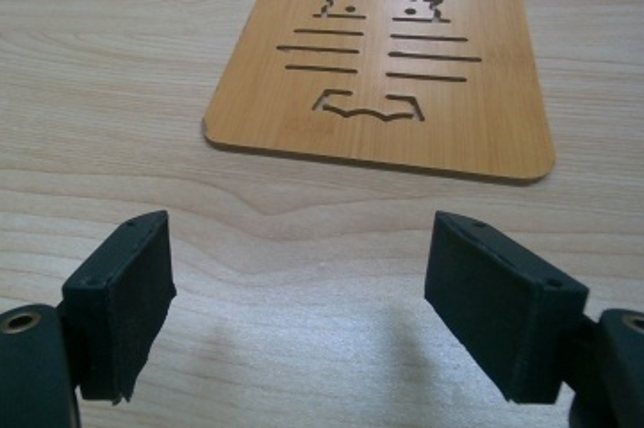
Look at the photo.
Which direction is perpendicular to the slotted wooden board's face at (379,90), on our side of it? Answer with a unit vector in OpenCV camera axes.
x=0.03, y=-0.53, z=-0.84
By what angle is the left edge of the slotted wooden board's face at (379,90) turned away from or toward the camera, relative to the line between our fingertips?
Away by 6°
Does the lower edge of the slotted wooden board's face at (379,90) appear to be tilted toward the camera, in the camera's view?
Yes
